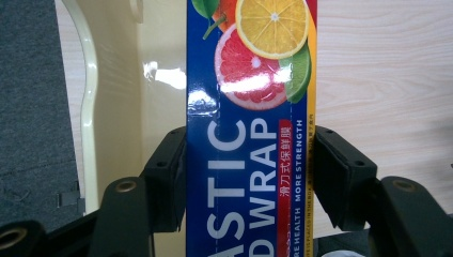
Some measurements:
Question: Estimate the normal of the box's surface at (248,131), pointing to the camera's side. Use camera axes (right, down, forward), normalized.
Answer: [0.06, 0.00, -1.00]

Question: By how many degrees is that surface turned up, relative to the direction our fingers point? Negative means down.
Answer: 17

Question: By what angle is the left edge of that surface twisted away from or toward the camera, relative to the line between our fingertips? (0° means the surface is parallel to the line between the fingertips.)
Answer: Toward by 3 degrees.

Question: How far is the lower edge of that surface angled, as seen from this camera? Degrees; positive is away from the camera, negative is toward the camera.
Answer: 1

